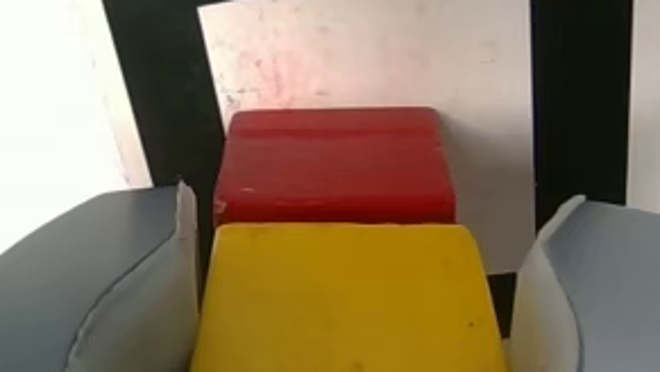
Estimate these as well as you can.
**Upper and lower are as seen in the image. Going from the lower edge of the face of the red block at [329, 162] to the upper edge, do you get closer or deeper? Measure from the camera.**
Deeper.

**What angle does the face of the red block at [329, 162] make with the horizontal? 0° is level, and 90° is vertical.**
88°.

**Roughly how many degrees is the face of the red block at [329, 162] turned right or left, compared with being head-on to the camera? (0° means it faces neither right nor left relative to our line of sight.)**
Left by 2°.

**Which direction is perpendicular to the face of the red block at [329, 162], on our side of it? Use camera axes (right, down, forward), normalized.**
(-0.01, -0.90, -0.44)

